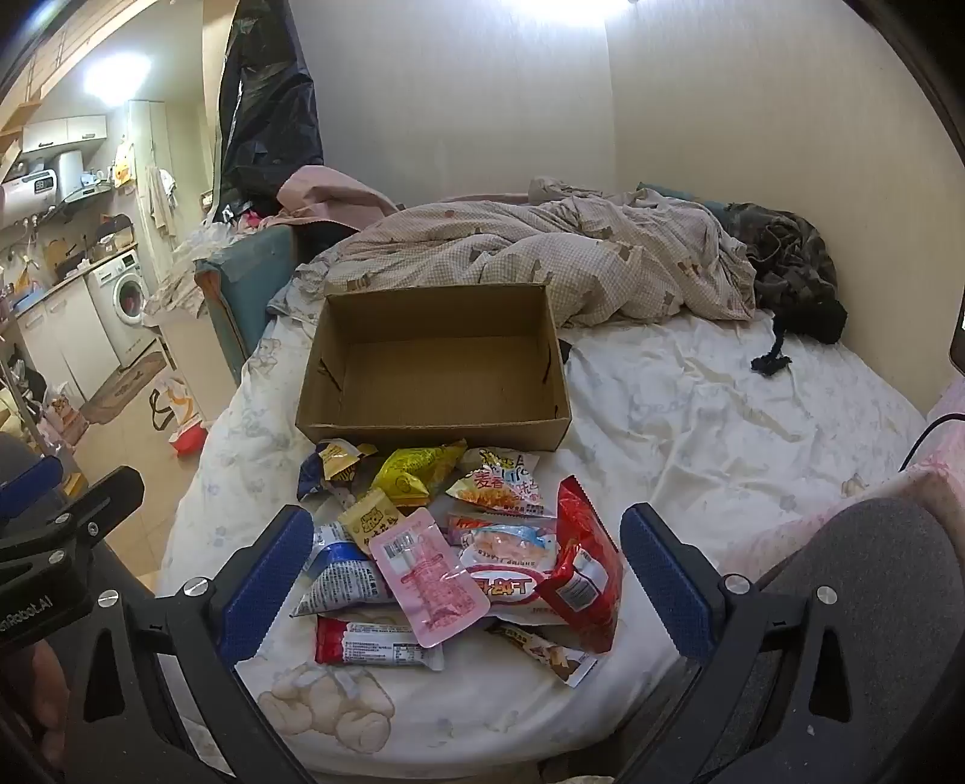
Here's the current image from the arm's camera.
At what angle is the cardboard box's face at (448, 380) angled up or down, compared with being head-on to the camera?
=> 31 degrees up
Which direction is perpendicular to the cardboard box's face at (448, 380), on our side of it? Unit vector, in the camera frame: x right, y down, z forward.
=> (-0.01, -0.49, -0.87)
